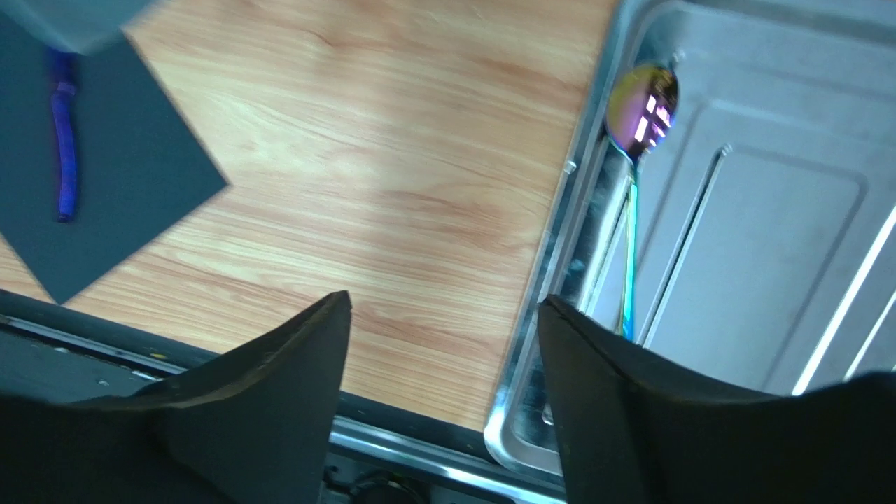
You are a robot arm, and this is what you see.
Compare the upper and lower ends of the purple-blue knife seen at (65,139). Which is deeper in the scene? lower
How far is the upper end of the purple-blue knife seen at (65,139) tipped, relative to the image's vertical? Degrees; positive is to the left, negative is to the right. 3
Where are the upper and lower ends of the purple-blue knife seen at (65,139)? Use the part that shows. (60,50) and (70,222)
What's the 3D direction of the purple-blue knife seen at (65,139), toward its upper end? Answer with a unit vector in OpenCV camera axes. x=0.19, y=-0.94, z=-0.29
